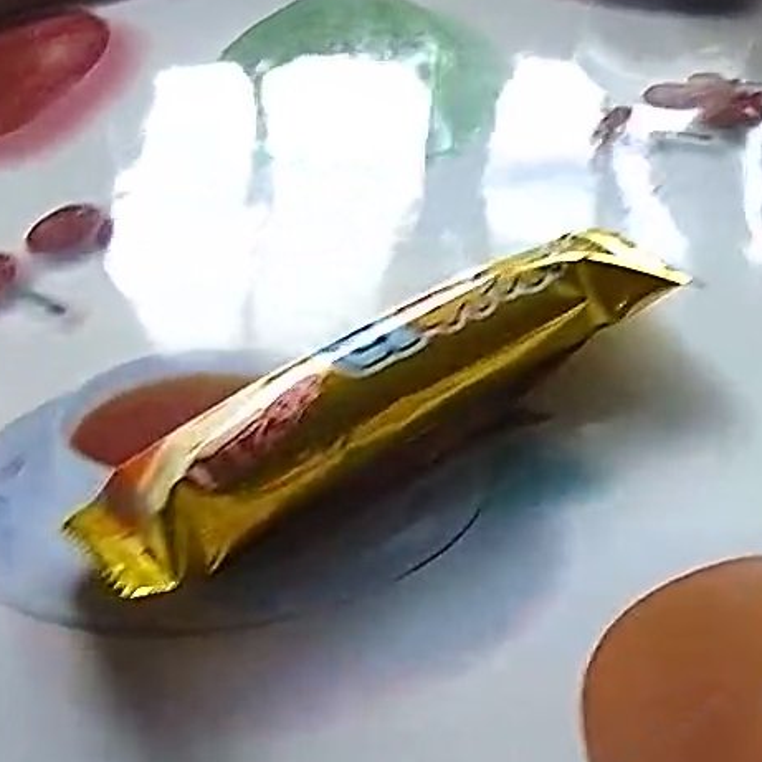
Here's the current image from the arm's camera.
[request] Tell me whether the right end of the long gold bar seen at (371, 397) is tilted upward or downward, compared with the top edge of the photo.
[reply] up
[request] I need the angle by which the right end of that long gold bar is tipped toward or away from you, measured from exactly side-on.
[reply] 23° away
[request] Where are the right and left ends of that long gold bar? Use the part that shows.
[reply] (667, 238) and (90, 576)
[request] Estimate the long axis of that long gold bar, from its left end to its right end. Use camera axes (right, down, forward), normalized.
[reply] x=0.81, y=-0.45, z=0.37
